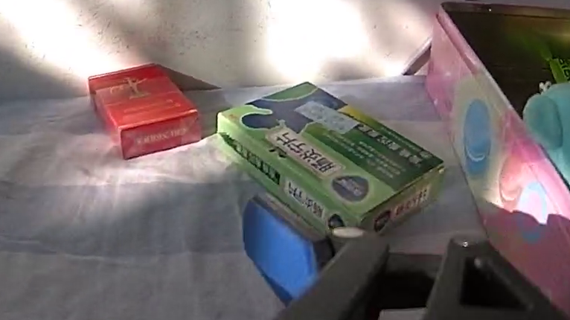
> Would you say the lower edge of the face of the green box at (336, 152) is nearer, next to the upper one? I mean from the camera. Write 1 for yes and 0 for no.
1
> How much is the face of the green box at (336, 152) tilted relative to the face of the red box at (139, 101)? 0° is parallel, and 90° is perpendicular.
1°
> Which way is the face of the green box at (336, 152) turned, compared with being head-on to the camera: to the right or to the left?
To the right
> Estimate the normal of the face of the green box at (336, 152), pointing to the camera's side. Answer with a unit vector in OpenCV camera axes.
x=0.08, y=-0.82, z=-0.57
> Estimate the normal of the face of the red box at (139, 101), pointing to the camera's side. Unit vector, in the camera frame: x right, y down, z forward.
x=0.07, y=-0.82, z=-0.56
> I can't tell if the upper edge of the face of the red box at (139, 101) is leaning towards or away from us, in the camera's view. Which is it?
Away from us
